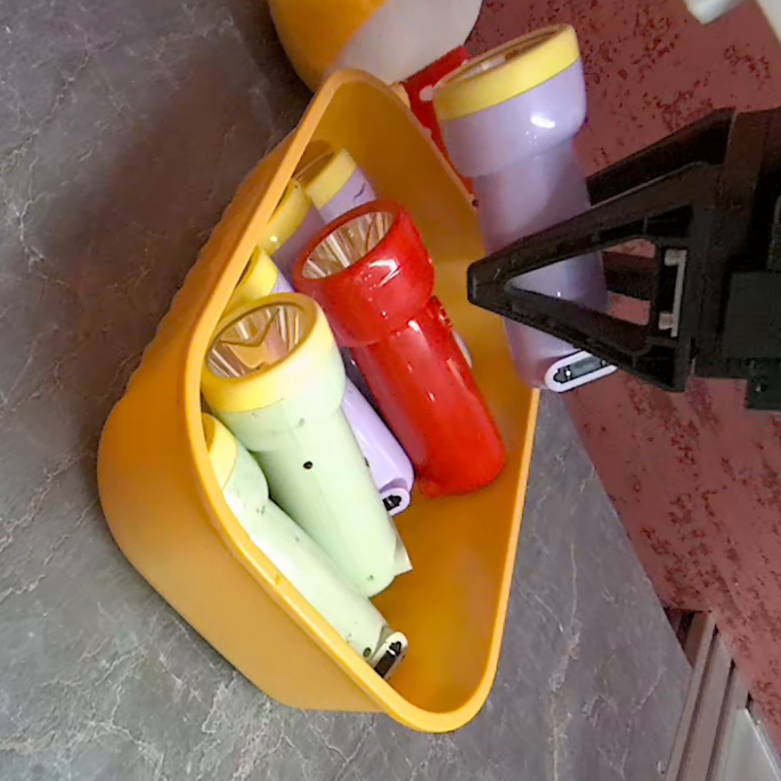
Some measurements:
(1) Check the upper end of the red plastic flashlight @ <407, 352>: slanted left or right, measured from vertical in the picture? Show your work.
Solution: Ends: upper <343, 214>; lower <470, 492>
Result: Left
